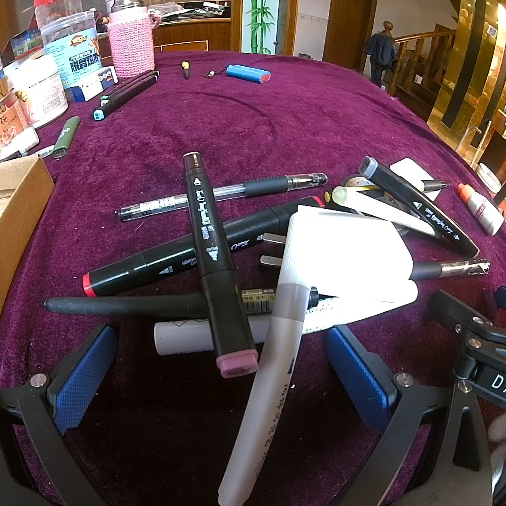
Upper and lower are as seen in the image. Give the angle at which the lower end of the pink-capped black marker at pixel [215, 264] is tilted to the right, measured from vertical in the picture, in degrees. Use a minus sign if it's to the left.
12

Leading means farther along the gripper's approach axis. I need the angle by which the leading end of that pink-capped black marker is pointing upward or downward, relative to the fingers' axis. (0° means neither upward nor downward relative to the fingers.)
Upward by 34 deg

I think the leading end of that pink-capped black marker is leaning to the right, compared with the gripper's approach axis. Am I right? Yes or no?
No

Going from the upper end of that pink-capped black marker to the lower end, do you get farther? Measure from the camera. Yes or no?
No

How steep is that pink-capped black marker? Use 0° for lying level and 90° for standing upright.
6 deg

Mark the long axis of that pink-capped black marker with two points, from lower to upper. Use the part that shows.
[239, 376] and [192, 151]

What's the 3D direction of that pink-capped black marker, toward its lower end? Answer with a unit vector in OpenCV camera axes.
[0.26, 0.75, -0.61]

